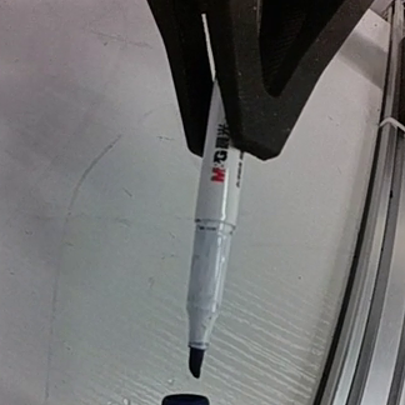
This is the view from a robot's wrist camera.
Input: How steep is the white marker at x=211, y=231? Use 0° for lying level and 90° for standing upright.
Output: 19 degrees
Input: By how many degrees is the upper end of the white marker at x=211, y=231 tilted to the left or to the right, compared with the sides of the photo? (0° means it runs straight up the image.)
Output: To the right by 6 degrees
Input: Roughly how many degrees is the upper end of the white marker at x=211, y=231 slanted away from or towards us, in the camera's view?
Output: Away from us by 11 degrees
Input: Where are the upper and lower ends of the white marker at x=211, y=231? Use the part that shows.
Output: x=226, y=85 and x=196, y=378
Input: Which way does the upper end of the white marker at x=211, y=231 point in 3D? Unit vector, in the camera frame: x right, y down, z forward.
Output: x=0.10, y=-0.97, z=0.24
